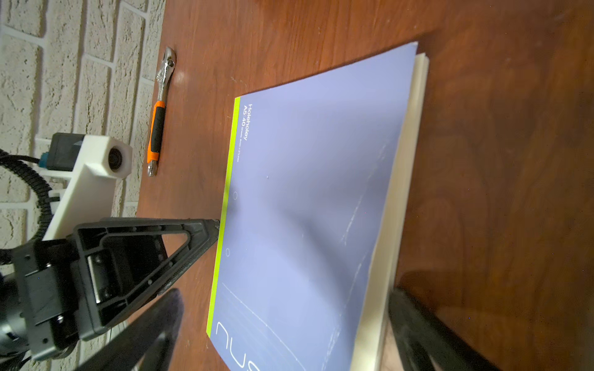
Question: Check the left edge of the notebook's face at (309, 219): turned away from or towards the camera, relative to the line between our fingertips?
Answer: away from the camera

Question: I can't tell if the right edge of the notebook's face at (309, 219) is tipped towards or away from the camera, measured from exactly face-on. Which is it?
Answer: towards the camera

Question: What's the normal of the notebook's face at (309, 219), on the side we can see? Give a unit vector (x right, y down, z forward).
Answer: (-0.63, -0.07, -0.77)

